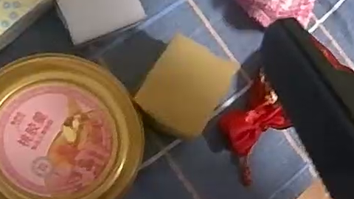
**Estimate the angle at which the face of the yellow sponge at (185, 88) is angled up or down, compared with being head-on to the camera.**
up by 7 degrees

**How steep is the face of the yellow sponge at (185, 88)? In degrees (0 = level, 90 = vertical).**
4 degrees

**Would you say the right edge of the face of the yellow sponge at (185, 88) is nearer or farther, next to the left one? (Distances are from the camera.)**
farther

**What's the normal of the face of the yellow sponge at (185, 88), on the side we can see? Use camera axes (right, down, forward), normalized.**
x=0.35, y=-0.10, z=-0.93

